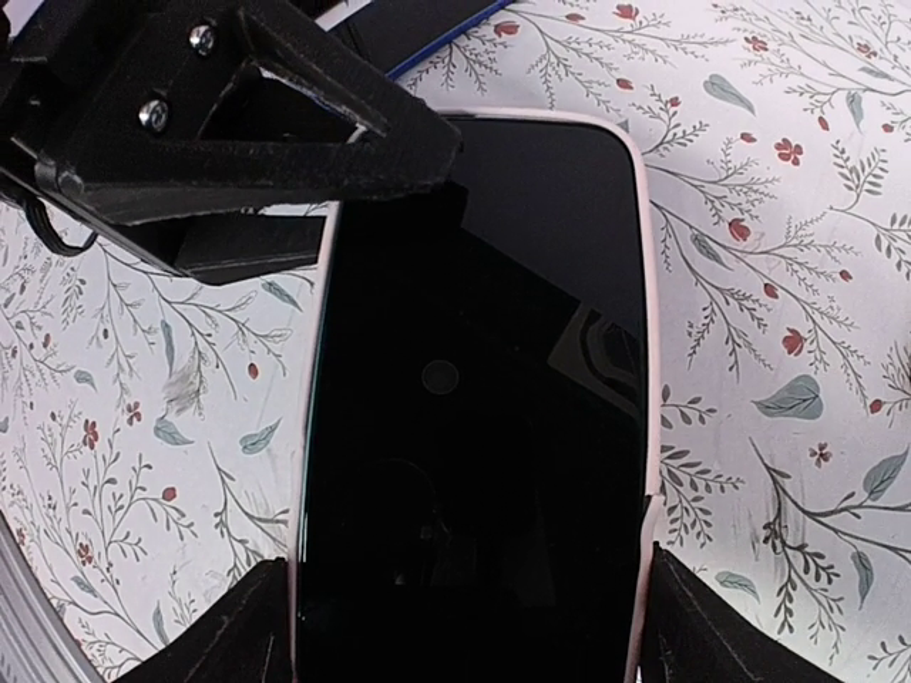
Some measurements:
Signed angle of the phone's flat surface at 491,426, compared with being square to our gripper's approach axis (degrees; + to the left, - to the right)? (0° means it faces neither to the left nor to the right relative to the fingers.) 3
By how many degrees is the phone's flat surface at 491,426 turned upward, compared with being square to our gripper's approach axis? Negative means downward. 40
